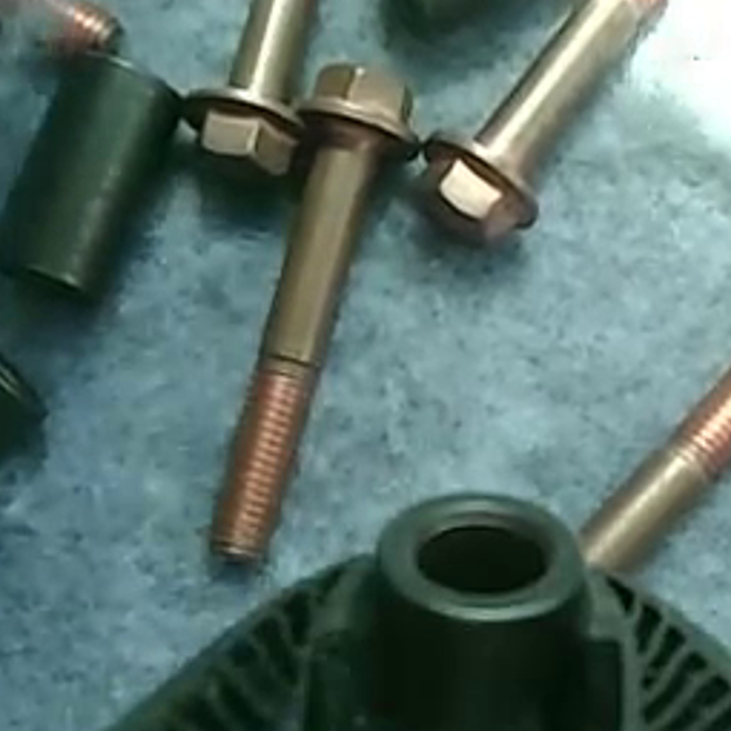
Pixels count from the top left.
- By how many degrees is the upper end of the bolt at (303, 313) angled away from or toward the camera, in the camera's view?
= Away by 8°
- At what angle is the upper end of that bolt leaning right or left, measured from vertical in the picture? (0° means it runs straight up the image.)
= Right by 16°
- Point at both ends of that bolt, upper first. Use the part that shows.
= (373, 68) and (232, 559)
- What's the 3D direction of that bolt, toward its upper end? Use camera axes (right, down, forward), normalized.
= x=0.26, y=-0.96, z=0.11
